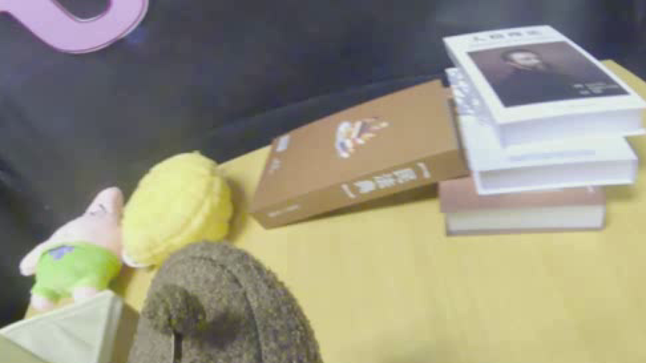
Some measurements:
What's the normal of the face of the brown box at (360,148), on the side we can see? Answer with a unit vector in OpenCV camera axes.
[-0.51, -0.67, -0.54]
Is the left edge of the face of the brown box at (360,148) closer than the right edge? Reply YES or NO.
NO
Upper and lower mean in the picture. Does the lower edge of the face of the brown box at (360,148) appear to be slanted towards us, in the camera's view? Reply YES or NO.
YES
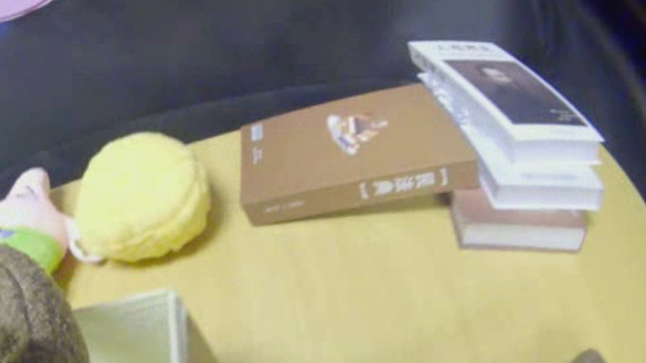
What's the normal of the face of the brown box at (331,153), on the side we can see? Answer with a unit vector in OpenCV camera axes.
[-0.24, -0.71, -0.66]
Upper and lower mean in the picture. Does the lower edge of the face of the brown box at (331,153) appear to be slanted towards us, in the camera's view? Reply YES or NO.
YES
